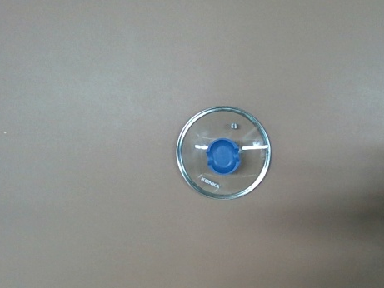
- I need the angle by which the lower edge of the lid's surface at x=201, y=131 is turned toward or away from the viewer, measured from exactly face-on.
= 1° away
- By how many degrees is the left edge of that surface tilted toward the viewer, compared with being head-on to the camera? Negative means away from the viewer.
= -4
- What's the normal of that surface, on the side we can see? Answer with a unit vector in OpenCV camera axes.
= (-0.10, 0.05, -0.99)
